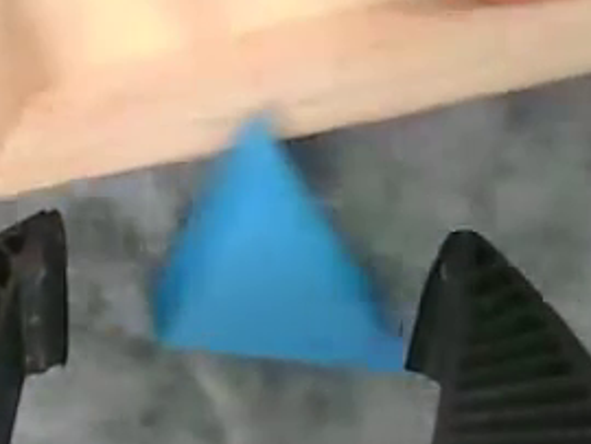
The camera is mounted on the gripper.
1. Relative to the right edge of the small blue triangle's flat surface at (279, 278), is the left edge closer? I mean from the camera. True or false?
True.
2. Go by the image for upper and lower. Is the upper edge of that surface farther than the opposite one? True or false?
False.
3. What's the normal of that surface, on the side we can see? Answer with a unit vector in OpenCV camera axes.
x=0.24, y=0.54, z=-0.80
